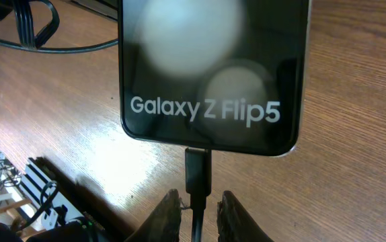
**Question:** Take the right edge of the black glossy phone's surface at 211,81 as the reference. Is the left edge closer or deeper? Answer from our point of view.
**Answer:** Deeper.

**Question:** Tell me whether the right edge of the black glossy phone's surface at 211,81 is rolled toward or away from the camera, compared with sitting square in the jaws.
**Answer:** Toward the camera.

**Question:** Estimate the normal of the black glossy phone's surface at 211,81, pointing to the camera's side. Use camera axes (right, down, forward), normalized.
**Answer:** [-0.37, 0.13, -0.92]

